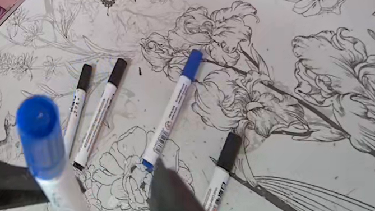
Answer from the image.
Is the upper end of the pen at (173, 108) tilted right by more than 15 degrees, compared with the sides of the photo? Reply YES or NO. YES
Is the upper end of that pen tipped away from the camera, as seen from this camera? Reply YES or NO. YES
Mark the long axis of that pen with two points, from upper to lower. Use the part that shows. (199, 50) and (146, 168)
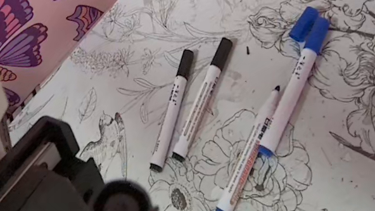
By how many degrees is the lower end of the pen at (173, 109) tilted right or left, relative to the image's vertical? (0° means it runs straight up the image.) 15 degrees left
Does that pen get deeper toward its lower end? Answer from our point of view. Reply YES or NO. NO
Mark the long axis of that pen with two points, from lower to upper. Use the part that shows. (156, 171) and (189, 49)
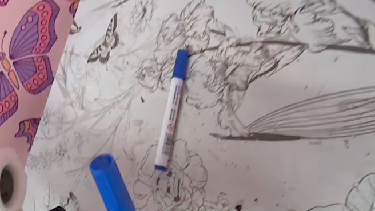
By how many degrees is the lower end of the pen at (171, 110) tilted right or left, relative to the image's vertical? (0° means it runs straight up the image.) 11 degrees left
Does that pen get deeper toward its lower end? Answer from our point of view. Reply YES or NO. NO
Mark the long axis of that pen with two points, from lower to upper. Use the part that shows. (159, 171) and (184, 49)
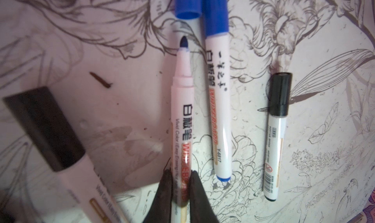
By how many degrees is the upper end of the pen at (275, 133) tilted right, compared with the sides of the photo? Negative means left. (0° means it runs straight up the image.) 5
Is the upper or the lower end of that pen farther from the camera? lower
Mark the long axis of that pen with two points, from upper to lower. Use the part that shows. (281, 72) and (269, 200)
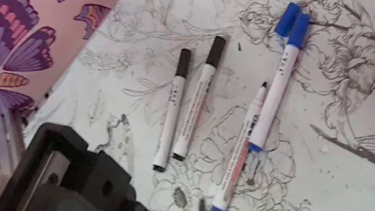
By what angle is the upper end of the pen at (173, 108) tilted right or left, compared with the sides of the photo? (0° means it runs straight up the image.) 12 degrees right
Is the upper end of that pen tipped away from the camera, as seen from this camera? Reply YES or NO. YES
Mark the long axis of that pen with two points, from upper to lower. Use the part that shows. (186, 48) and (159, 171)
